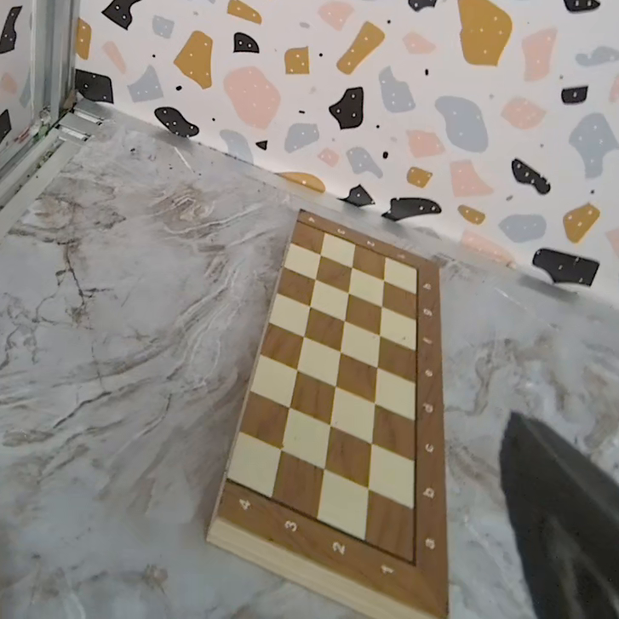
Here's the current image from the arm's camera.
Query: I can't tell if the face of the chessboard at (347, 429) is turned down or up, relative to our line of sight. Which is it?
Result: Up
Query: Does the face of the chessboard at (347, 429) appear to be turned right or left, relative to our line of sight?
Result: Right
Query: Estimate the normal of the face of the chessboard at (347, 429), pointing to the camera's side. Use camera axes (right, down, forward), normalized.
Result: (0.33, -0.60, -0.73)
